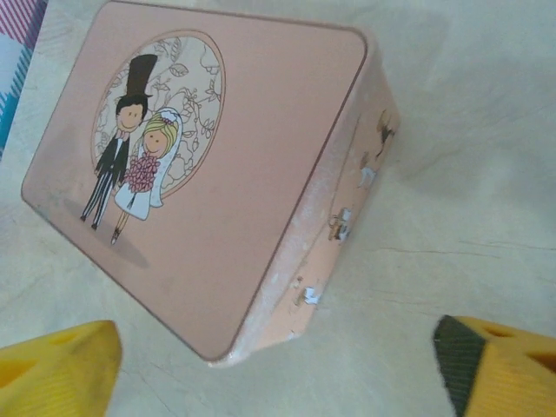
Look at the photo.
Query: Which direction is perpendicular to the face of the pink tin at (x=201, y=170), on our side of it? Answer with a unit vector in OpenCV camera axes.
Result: x=-0.47, y=-0.17, z=-0.87
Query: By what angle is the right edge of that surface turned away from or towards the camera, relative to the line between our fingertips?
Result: Towards by 28 deg
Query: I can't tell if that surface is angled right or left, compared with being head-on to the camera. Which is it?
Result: Left
